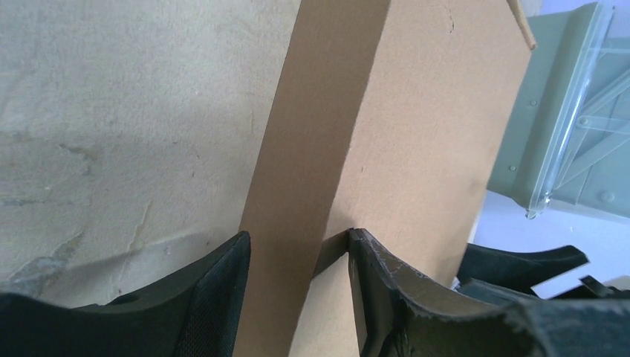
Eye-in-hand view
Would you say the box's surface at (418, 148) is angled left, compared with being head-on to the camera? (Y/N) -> N
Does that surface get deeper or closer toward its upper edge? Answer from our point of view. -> Closer.
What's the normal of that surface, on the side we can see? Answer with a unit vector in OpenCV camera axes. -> x=0.67, y=0.25, z=-0.70
